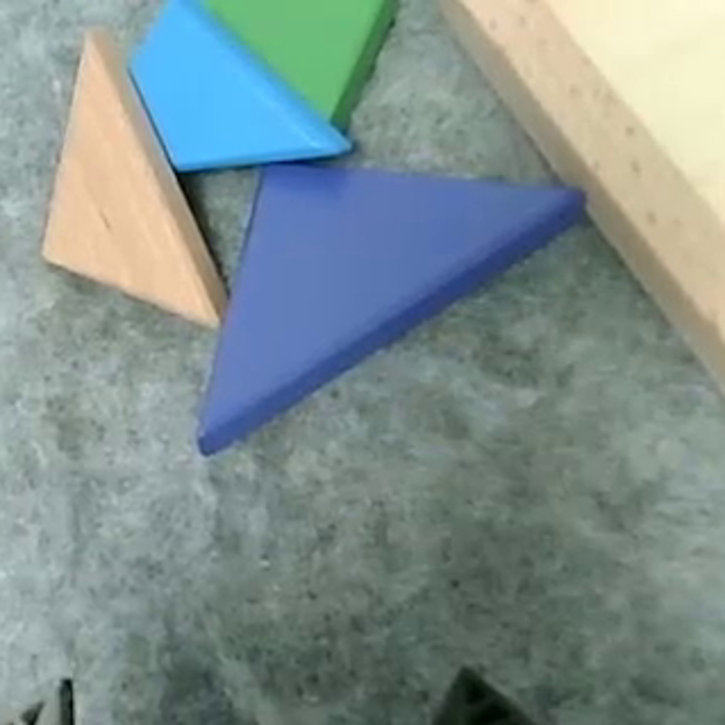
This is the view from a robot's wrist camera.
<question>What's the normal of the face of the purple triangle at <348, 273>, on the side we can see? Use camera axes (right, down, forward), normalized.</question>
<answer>(-0.11, -0.43, -0.89)</answer>
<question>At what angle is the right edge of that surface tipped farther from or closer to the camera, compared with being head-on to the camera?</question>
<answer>closer by 8°</answer>
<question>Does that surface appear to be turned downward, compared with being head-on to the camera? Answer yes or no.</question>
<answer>no</answer>
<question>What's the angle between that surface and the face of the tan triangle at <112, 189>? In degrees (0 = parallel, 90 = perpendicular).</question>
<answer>9°</answer>
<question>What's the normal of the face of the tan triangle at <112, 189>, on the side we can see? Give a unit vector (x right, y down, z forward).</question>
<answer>(-0.16, -0.30, -0.94)</answer>
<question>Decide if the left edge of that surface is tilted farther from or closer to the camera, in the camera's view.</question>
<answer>farther</answer>
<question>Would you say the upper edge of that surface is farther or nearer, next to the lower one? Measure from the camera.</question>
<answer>farther</answer>
